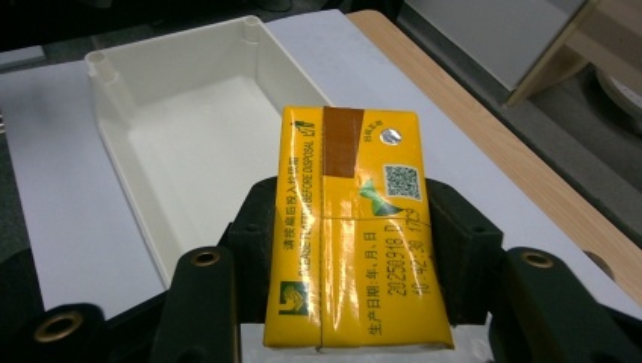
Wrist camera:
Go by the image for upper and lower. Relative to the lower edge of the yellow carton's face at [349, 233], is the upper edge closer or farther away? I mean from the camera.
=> farther away
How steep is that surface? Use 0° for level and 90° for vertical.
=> 10 deg
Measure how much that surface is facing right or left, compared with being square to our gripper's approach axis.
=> right by 1 deg
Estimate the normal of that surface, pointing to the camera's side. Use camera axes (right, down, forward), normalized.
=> [0.03, -0.43, -0.90]
